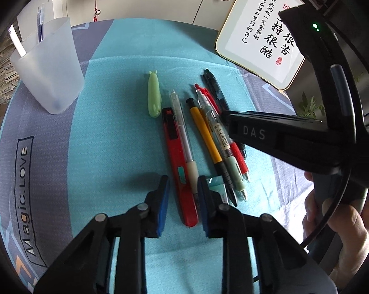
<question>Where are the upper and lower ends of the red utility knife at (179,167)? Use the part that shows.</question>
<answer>(166,107) and (193,226)</answer>
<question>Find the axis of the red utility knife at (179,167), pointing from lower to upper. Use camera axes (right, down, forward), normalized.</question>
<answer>x=-0.22, y=-0.95, z=0.20</answer>
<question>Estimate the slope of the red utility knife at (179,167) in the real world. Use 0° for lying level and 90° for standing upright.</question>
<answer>3°.</answer>
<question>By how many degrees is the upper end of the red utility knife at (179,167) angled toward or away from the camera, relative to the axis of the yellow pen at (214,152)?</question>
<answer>Toward the camera by 2°.</answer>
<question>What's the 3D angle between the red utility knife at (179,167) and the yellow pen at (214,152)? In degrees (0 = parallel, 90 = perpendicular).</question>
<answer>10°.</answer>
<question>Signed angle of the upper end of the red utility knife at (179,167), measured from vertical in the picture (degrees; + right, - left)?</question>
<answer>-13</answer>
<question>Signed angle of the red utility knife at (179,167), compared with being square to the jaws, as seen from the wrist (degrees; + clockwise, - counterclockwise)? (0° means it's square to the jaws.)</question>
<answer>-15</answer>
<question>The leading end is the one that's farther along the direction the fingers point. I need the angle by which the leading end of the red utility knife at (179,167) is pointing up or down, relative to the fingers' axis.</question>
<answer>Up by 62°.</answer>
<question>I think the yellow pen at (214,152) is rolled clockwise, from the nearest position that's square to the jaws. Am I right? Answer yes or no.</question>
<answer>No.</answer>
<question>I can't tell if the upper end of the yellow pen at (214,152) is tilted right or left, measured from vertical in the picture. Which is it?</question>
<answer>Left.</answer>
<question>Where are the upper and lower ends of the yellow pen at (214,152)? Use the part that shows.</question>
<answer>(188,98) and (237,205)</answer>
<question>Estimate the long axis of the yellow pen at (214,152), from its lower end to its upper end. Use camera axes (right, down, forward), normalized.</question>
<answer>x=-0.38, y=-0.90, z=0.23</answer>
